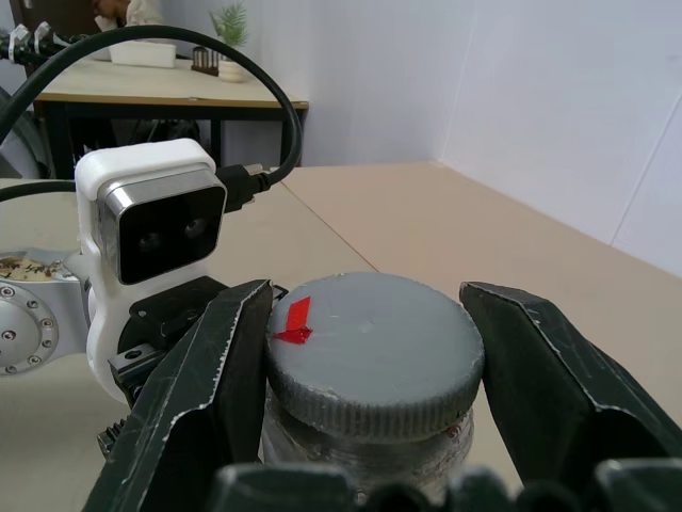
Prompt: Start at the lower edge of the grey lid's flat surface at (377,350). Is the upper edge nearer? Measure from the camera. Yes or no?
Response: No

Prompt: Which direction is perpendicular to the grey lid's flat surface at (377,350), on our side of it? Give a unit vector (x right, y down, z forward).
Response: [0.02, -0.88, -0.48]

